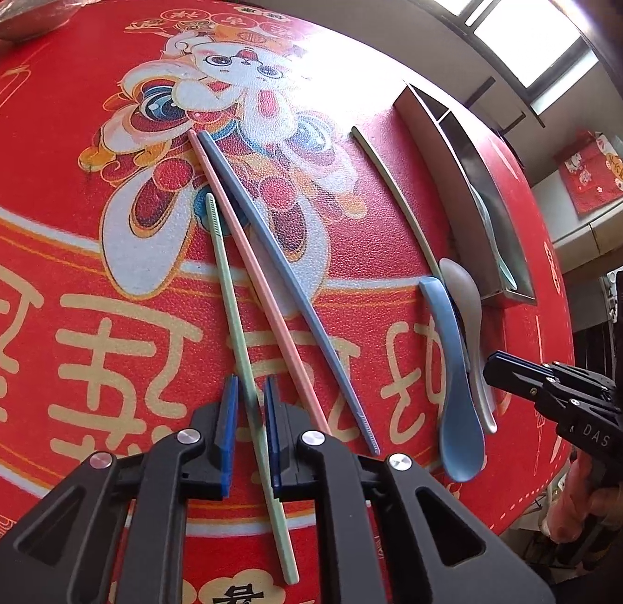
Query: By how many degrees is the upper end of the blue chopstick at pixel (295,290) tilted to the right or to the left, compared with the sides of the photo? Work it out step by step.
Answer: Ends: upper (199,132); lower (378,455)
Result: To the left by 29°.
